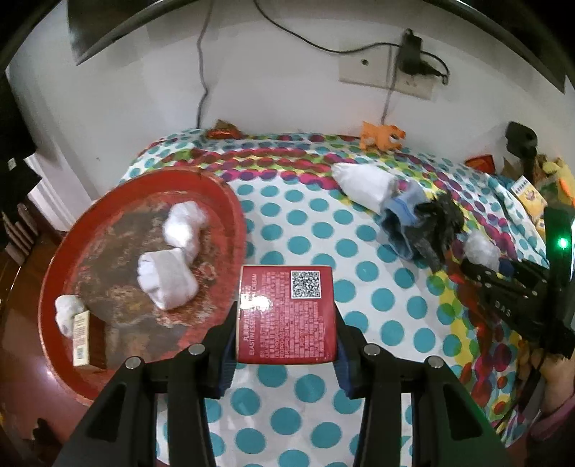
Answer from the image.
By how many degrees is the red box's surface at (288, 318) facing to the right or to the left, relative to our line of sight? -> 0°
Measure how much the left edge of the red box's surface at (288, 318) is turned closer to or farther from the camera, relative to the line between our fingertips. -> Farther from the camera by 2°
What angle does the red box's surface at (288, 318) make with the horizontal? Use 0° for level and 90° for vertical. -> 12°
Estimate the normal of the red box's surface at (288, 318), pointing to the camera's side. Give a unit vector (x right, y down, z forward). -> [0.00, -0.46, -0.89]
